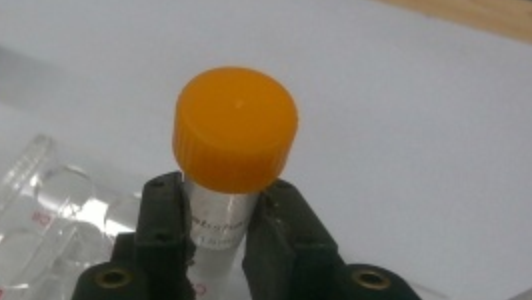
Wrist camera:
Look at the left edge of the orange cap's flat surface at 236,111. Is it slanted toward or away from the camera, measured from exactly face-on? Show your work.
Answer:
Normal (right, down, forward): (0.19, -0.55, -0.81)
Result: Toward
